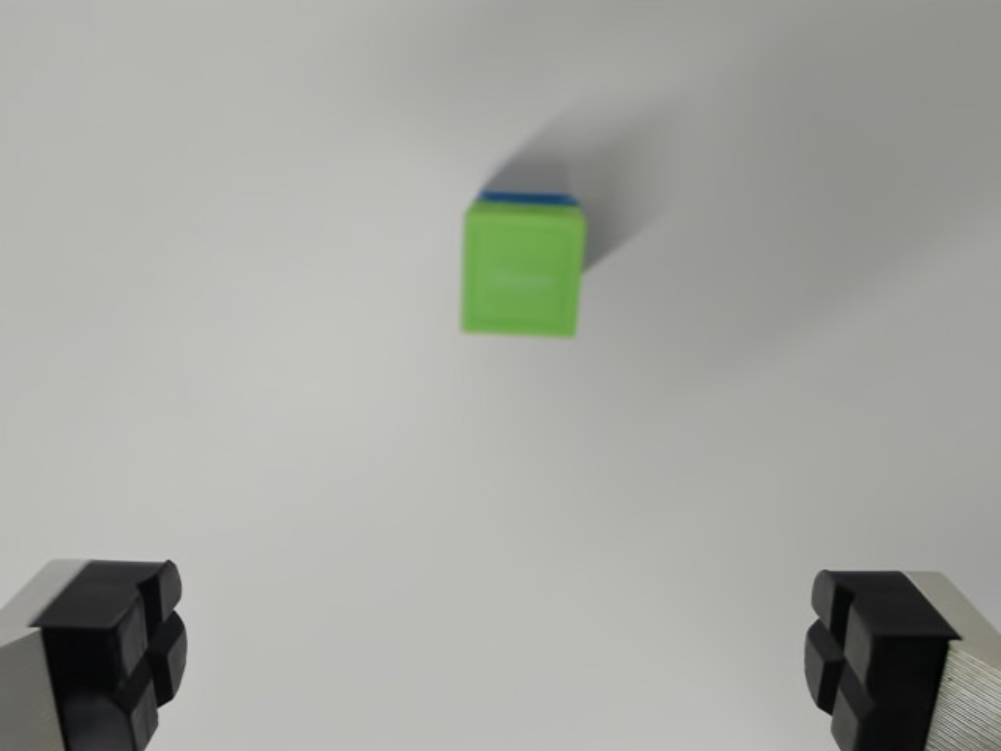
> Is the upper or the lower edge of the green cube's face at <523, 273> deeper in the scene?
The lower edge
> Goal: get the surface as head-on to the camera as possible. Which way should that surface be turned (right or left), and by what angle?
Turn it right by 2°
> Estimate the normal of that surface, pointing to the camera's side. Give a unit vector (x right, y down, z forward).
x=-0.06, y=0.28, z=-0.96
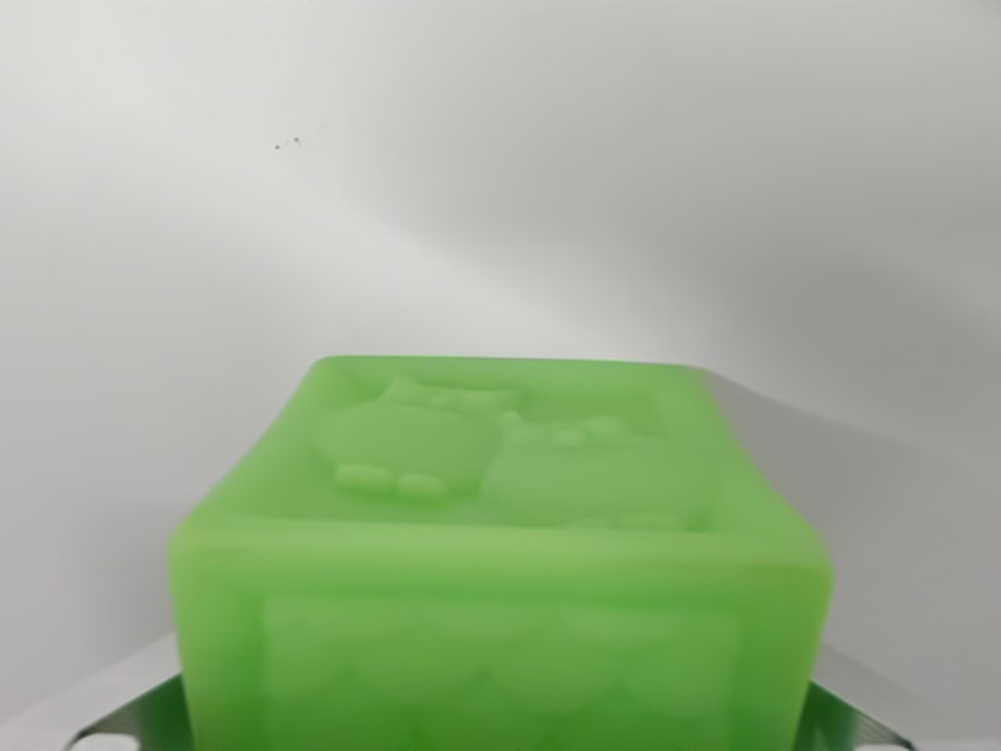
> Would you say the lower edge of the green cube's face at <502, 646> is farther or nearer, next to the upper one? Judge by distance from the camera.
Farther
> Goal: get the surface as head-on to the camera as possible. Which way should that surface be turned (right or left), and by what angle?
0°
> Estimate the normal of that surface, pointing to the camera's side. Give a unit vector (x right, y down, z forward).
x=0.00, y=0.37, z=-0.93
